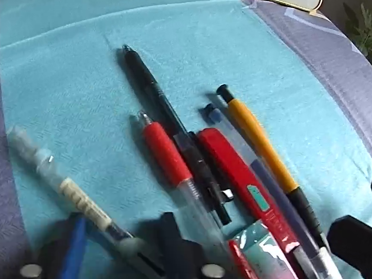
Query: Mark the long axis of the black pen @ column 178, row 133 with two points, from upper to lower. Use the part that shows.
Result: column 124, row 46 and column 228, row 223
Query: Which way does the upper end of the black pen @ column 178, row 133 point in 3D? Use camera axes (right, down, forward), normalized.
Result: x=-0.46, y=-0.79, z=0.41
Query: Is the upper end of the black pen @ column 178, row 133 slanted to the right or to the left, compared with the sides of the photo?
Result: left
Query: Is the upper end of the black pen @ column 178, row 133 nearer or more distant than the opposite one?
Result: more distant
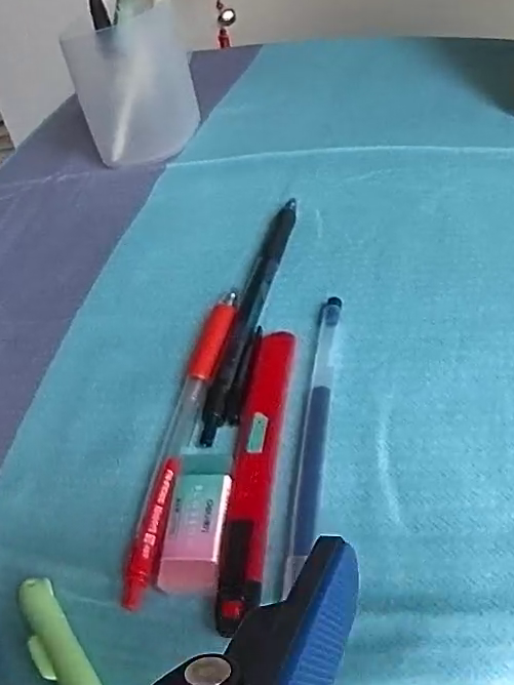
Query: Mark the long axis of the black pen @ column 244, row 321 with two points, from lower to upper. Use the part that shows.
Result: column 202, row 446 and column 293, row 199
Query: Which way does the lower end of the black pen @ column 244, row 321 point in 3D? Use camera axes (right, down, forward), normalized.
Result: x=-0.25, y=0.74, z=-0.63
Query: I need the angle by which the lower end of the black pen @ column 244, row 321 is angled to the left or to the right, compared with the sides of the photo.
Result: 20° left
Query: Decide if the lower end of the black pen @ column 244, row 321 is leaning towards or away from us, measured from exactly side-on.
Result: towards
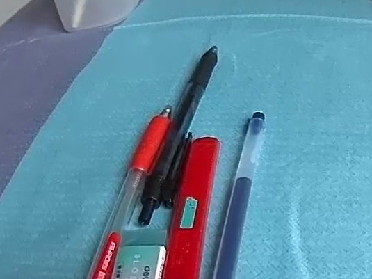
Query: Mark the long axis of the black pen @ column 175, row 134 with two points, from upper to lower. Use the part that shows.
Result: column 214, row 46 and column 141, row 225
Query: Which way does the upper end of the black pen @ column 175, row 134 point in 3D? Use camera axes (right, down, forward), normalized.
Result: x=0.24, y=-0.66, z=0.71
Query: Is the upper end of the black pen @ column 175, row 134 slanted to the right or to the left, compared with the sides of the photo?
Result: right
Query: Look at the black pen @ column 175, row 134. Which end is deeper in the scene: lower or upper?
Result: upper
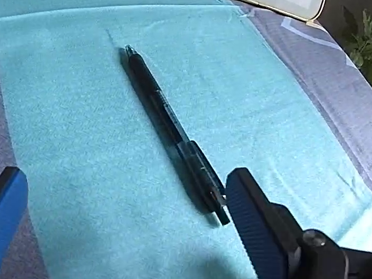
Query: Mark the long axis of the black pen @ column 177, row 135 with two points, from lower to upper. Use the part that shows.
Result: column 229, row 222 and column 124, row 47
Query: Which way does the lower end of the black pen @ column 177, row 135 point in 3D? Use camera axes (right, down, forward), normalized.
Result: x=0.49, y=0.80, z=-0.34
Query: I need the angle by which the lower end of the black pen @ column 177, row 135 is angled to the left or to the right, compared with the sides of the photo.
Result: 31° right
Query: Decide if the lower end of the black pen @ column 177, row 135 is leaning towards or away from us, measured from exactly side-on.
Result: towards
